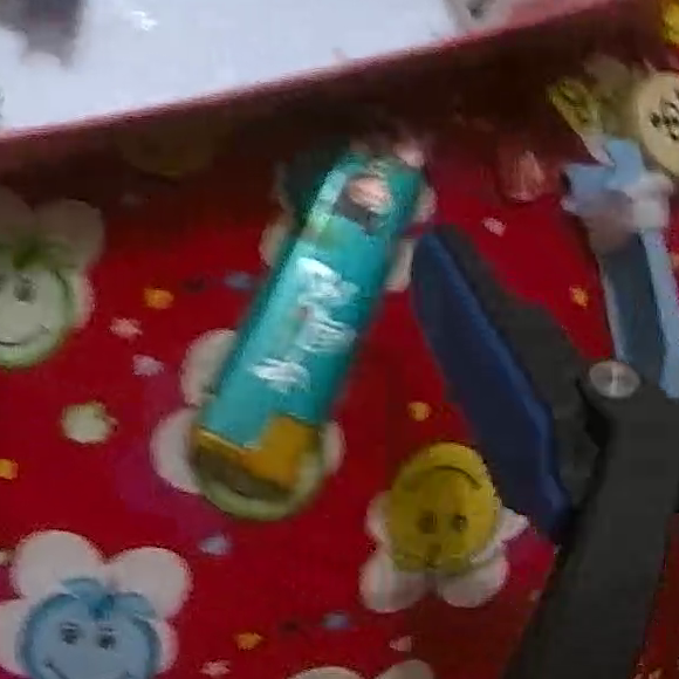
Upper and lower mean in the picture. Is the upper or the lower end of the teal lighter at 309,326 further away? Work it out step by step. Ends: upper 384,138; lower 222,507
Axis, lower to upper (right, down, forward): x=0.36, y=-0.91, z=0.21
Result: Upper.
